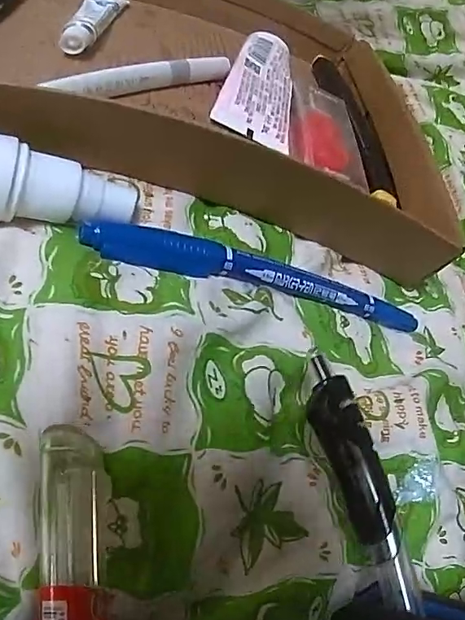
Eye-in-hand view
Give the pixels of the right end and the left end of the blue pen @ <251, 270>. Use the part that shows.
<418, 325> and <77, 237>
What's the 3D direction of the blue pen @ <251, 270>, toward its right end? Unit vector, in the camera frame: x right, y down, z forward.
x=0.88, y=0.17, z=0.45
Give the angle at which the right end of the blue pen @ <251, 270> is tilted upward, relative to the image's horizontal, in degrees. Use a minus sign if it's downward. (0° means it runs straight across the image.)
-15
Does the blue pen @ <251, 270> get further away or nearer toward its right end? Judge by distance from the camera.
further away
